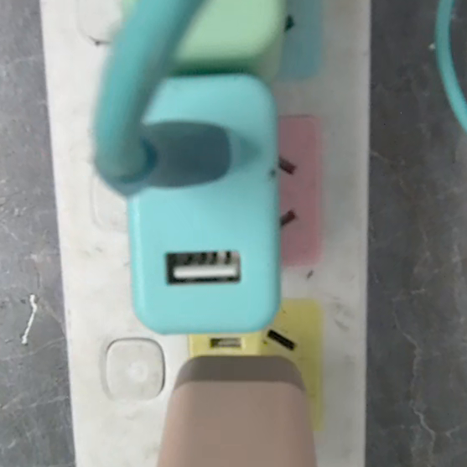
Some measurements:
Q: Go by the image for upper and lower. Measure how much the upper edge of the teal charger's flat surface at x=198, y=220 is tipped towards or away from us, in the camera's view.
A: 9° towards
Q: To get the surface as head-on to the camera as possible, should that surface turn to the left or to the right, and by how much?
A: turn it 7° right
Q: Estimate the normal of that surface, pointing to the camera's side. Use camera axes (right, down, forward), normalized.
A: x=-0.05, y=0.18, z=-0.98
